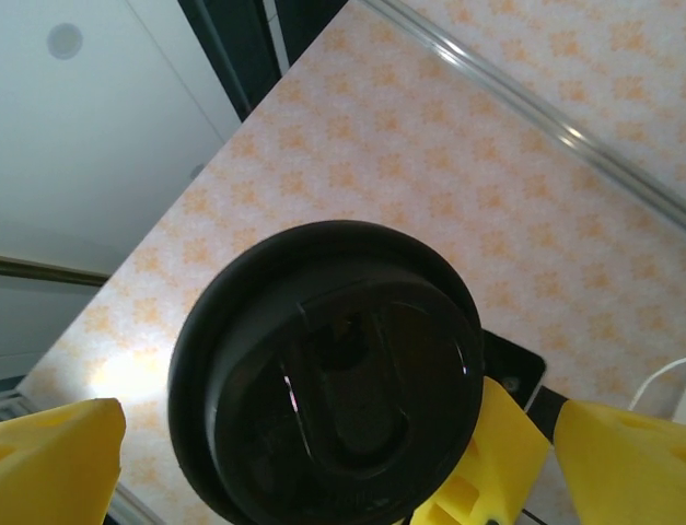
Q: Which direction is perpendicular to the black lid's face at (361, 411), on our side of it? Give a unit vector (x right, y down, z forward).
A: (0.31, 0.15, -0.94)
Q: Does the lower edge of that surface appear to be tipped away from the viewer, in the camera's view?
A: yes
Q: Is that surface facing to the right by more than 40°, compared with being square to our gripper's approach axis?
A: no
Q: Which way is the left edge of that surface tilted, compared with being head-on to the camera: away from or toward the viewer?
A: toward
